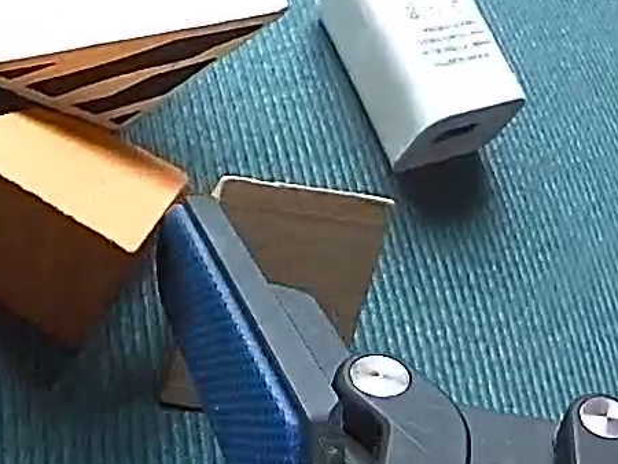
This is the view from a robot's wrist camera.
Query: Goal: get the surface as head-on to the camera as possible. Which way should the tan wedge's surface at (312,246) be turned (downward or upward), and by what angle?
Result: Turn it 3° upward.
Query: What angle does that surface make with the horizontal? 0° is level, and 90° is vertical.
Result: 30°.
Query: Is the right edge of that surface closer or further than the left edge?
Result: Further.
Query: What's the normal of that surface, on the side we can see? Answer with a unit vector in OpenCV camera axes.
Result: x=0.23, y=0.03, z=-0.97
